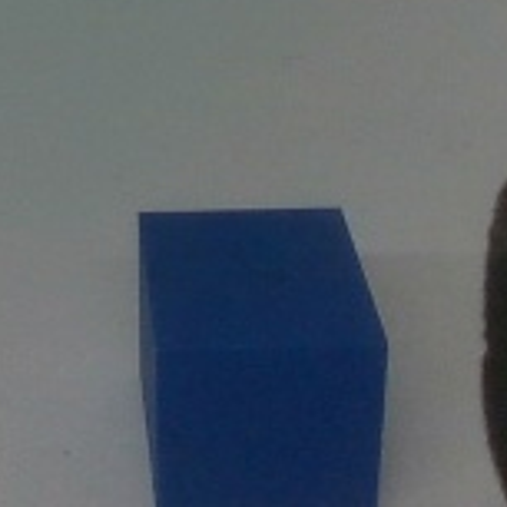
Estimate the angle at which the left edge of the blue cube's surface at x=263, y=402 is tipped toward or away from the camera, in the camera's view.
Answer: 9° toward.
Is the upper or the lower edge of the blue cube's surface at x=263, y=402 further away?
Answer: Lower.
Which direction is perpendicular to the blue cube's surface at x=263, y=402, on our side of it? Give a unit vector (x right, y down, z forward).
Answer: x=0.11, y=0.64, z=-0.76
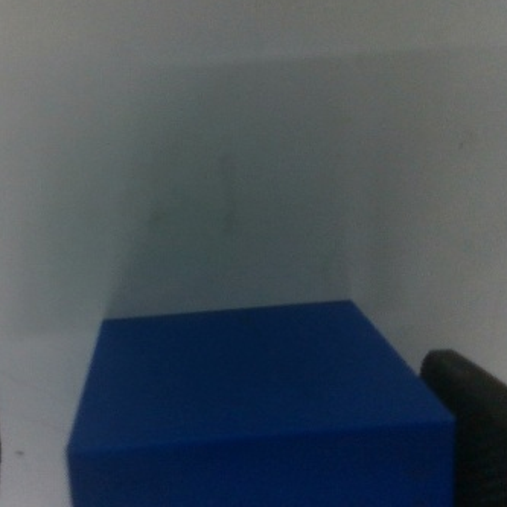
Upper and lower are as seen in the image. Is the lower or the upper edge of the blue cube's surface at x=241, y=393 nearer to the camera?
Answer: Lower.
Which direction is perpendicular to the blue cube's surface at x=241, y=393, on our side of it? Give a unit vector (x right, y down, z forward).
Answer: x=-0.03, y=-0.96, z=-0.28
